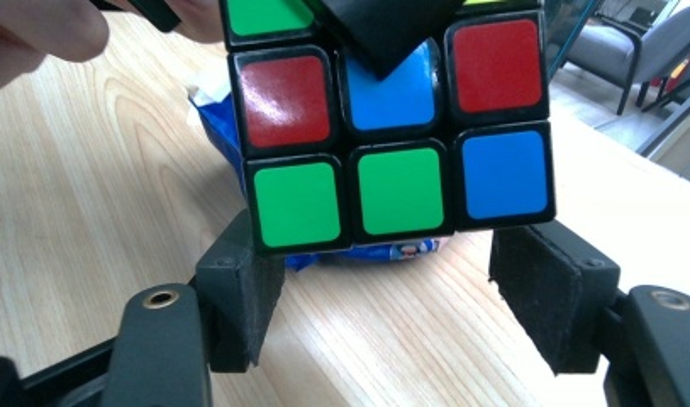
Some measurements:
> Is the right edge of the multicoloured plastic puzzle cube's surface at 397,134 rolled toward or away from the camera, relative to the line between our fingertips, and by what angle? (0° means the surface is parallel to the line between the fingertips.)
1 degree toward.
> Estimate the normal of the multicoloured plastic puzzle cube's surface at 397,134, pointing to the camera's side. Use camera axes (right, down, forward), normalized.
[-0.05, 0.20, -0.98]
